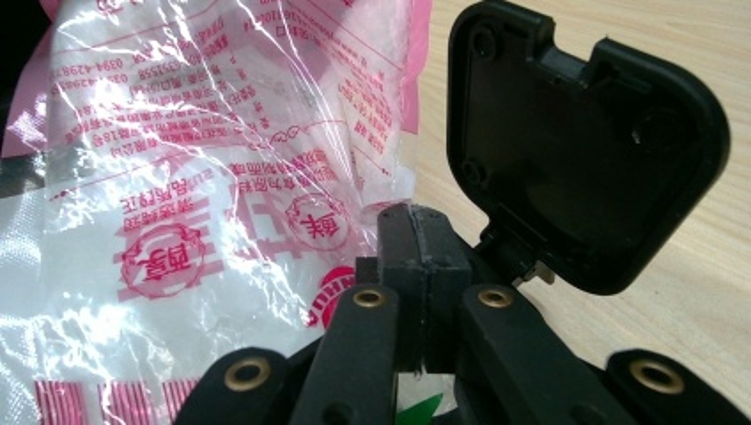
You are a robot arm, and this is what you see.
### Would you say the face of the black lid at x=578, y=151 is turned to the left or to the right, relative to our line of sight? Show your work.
Normal (right, down, forward): x=-0.83, y=0.49, z=-0.24
Result: Left.

